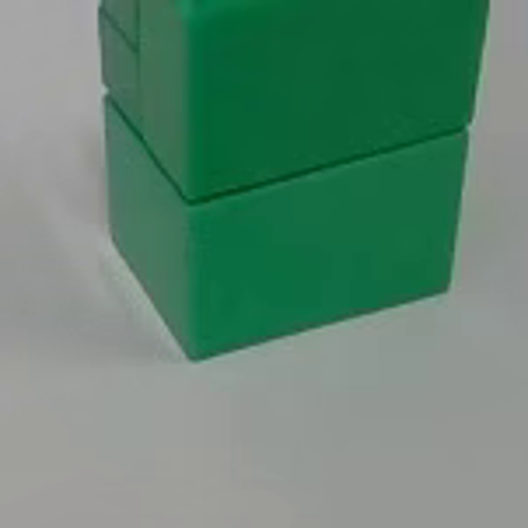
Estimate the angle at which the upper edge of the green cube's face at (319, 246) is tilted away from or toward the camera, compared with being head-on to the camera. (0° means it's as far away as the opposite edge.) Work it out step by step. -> Normal (right, down, forward): x=0.33, y=0.30, z=-0.89
Result: toward by 19°
